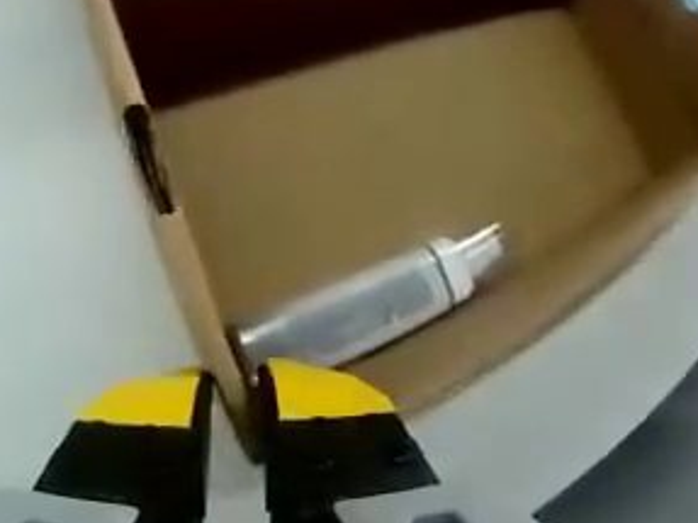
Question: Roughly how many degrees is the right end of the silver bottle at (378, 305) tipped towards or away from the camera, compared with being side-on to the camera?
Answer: Away from the camera by 24°.

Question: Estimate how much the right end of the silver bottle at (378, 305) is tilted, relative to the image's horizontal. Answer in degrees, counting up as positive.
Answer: 24

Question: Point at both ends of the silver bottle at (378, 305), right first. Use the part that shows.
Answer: (506, 242) and (245, 358)

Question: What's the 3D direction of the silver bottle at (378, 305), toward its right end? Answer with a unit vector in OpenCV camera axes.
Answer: (0.87, -0.34, 0.36)

